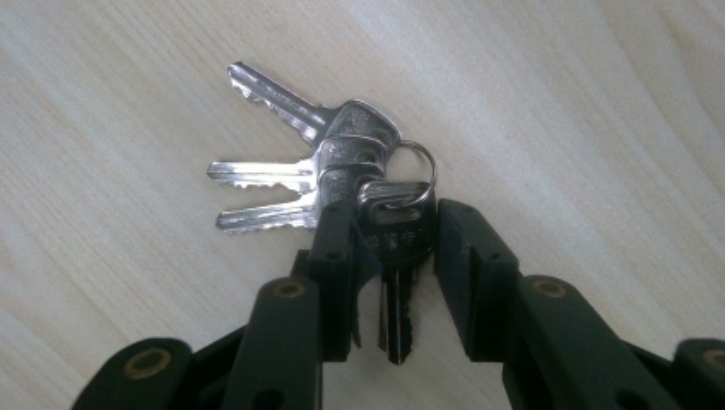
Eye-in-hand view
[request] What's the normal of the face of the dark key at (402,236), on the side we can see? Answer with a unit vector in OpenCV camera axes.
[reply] x=0.13, y=0.18, z=-0.98
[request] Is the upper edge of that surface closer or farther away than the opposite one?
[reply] closer
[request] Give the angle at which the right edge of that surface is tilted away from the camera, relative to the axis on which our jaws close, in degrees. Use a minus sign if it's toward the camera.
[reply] 7
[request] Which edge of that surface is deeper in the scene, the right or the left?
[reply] right
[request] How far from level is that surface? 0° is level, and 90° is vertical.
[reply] 9°
